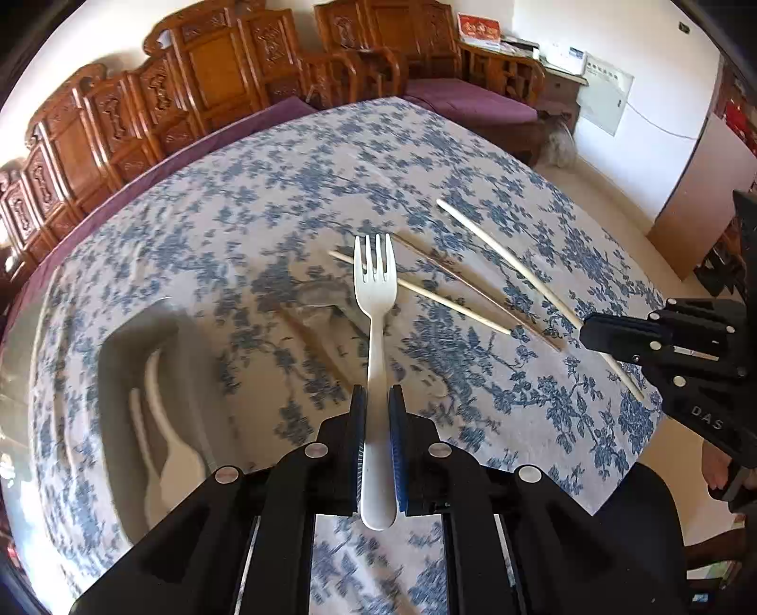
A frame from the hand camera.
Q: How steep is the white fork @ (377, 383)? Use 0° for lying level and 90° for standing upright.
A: 11 degrees
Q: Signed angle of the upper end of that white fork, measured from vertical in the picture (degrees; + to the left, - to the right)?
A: 1
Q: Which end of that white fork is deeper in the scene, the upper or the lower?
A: upper
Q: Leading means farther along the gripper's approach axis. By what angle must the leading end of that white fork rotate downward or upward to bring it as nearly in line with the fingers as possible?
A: turn it 34 degrees down
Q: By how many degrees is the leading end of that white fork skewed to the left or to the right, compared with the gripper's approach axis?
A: 1 degree left
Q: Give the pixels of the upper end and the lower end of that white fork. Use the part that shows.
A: (375, 234) and (379, 530)
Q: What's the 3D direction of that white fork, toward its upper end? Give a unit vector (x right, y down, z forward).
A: x=-0.02, y=-0.72, z=0.69
